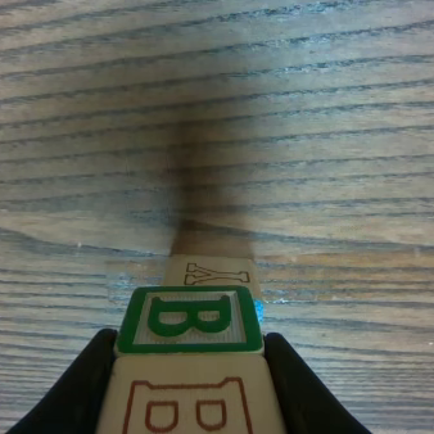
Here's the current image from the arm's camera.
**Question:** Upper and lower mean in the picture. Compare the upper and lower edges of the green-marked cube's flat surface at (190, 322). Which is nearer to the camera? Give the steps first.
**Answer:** Normal (right, down, forward): [0.04, -0.93, -0.37]
Result: Lower.

